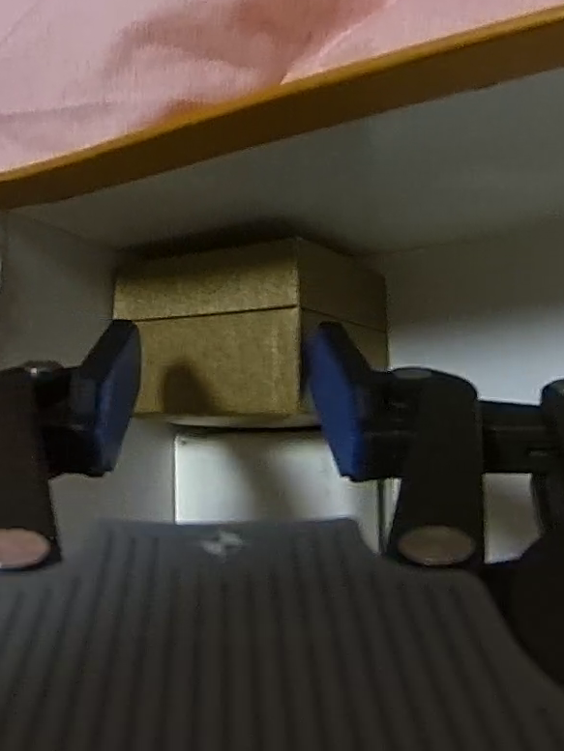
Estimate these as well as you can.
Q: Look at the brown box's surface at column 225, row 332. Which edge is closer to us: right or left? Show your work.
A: Normal (right, down, forward): [-0.45, -0.06, -0.89]
Result: the right edge
